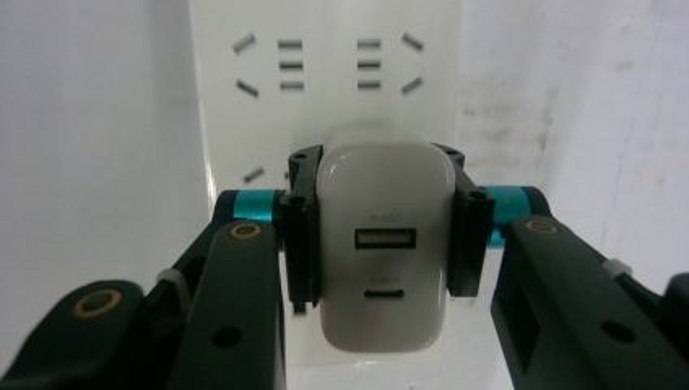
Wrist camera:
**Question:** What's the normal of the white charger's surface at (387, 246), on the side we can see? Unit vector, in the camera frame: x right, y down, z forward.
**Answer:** [0.00, 0.27, -0.96]

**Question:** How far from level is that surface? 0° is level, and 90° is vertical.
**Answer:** 5 degrees

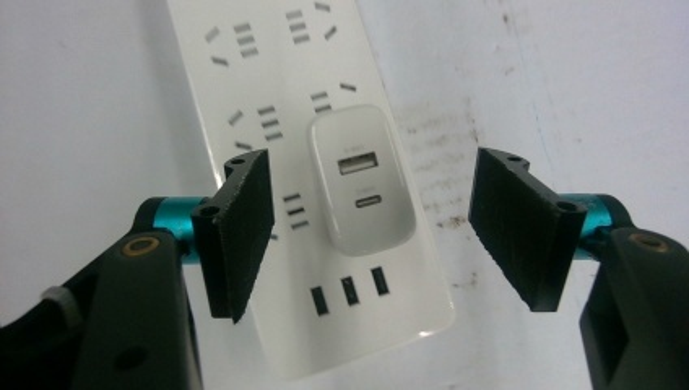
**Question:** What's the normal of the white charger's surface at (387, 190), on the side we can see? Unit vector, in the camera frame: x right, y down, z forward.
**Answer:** [0.05, -0.14, -0.99]

